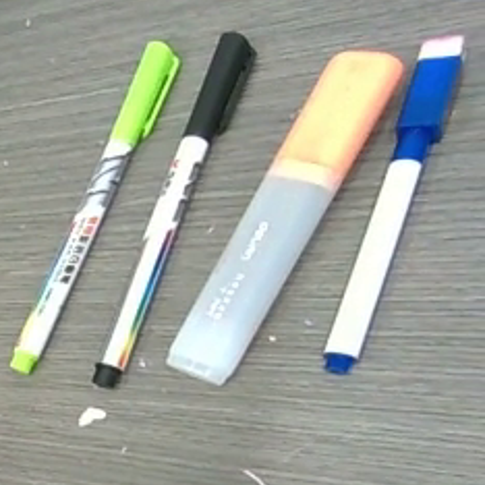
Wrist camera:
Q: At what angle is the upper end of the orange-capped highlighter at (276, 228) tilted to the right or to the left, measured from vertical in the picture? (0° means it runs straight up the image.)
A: To the right by 29 degrees
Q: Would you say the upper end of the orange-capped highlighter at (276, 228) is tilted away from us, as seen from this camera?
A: Yep
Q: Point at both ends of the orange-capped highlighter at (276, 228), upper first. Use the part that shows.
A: (375, 50) and (194, 376)
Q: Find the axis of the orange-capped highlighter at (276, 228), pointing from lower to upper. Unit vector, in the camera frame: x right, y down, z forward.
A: (0.40, -0.87, 0.27)
